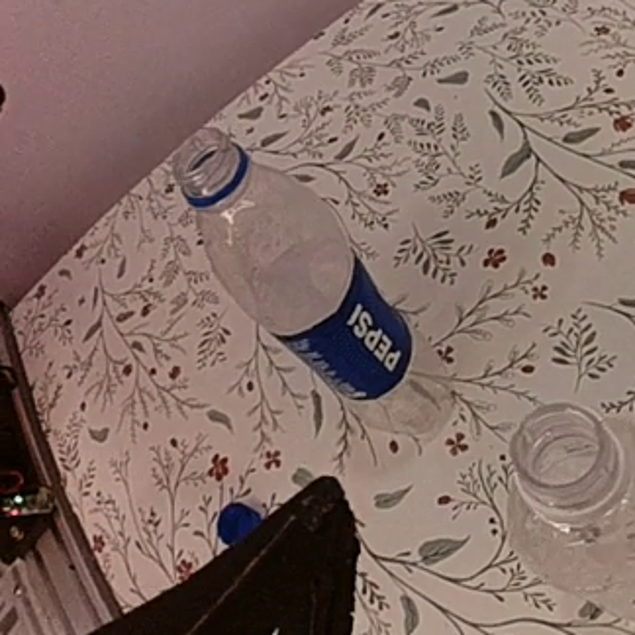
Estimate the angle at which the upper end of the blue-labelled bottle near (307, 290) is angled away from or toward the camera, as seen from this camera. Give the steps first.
Ends: upper (186, 142); lower (441, 427)
Axis, lower to upper (right, down, forward): x=-0.52, y=-0.53, z=-0.67
Result: 44° toward the camera.
